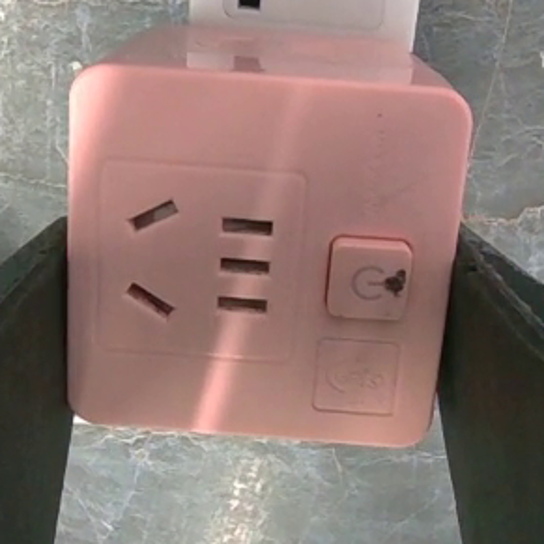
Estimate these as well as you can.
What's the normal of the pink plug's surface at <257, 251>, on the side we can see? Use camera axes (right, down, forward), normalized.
(-0.01, 0.37, -0.93)

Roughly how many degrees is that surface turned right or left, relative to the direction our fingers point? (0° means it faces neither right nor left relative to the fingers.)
1 deg left.

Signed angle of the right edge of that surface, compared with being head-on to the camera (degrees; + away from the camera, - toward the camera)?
-2

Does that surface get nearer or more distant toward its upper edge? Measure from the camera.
Nearer.

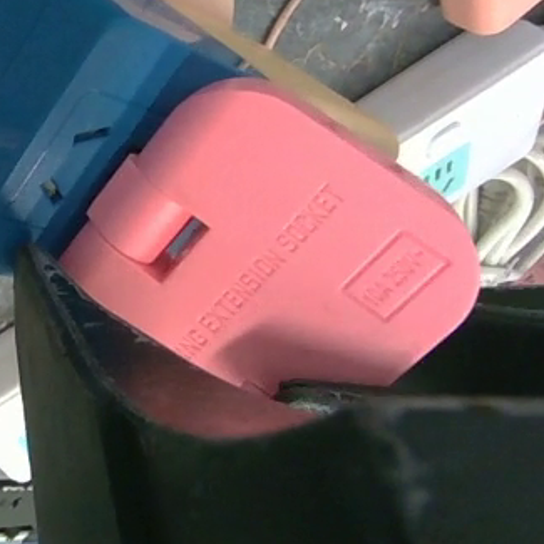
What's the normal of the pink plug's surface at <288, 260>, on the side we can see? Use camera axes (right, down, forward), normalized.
(0.31, 0.44, -0.84)

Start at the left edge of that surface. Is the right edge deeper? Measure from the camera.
Yes.

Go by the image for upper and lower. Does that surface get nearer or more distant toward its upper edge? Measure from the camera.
Nearer.

